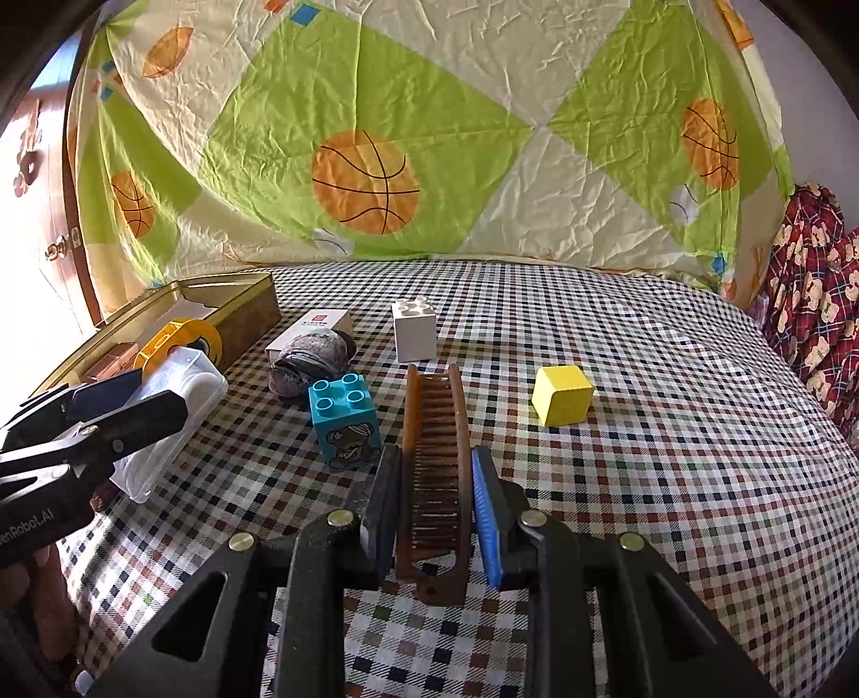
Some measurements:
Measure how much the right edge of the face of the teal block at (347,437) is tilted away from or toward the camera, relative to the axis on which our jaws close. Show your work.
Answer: Normal (right, down, forward): [0.36, 0.45, -0.82]
Line between the fingertips: [1.00, 0.00, -0.01]
Result: 21 degrees away from the camera.
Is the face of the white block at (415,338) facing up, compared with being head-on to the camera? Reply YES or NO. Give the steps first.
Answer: Normal (right, down, forward): [0.18, 0.45, -0.87]
Result: NO
